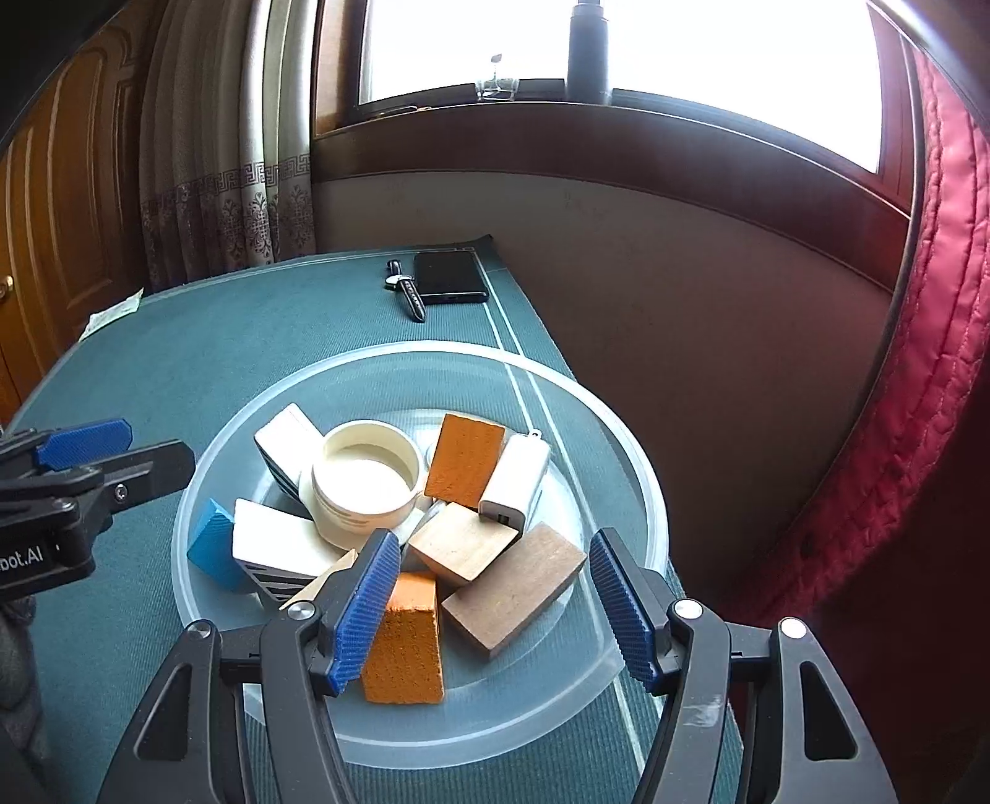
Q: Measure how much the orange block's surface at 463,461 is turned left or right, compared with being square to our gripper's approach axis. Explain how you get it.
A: Normal (right, down, forward): [0.06, -0.37, -0.93]
Fingers: [0.01, -0.17, 0.99]
Result: Right by 4°.
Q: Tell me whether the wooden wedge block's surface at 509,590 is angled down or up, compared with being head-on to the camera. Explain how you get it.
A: Normal (right, down, forward): [0.07, -0.78, -0.63]
Result: Up.
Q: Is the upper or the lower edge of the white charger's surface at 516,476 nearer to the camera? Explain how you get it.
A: Normal (right, down, forward): [0.02, -0.78, -0.62]
Result: Lower.
